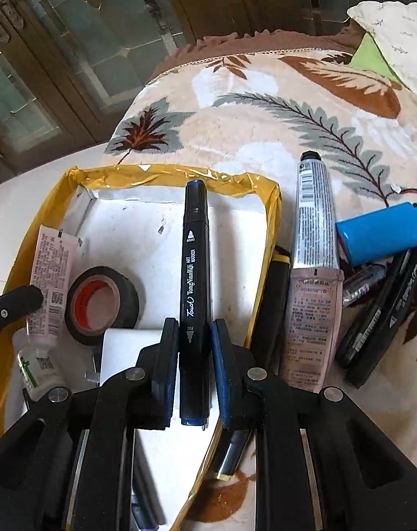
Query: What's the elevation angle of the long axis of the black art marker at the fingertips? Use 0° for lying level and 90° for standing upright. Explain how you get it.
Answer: Ends: lower (195, 427); upper (195, 179)
Axis, upper to lower (right, down, forward): [0.02, 0.92, -0.39]
Up: [-0.23, -0.39, -0.89]
Result: 1°
